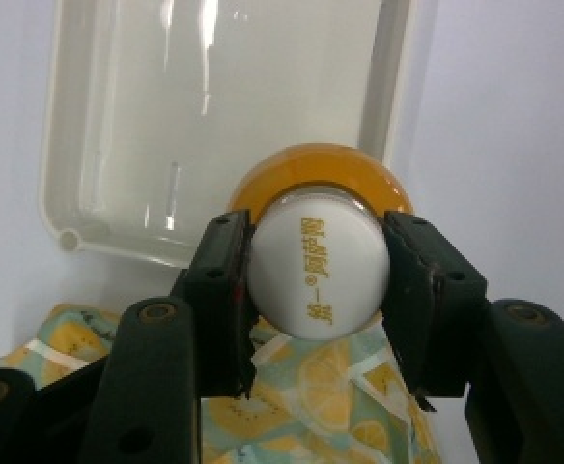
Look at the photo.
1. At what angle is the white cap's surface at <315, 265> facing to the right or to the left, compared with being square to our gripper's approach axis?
to the left by 4 degrees
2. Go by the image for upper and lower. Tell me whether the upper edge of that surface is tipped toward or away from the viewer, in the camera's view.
toward the viewer
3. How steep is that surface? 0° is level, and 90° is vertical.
2 degrees
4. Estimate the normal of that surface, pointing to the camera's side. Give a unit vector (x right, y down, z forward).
[-0.07, 0.15, -0.99]
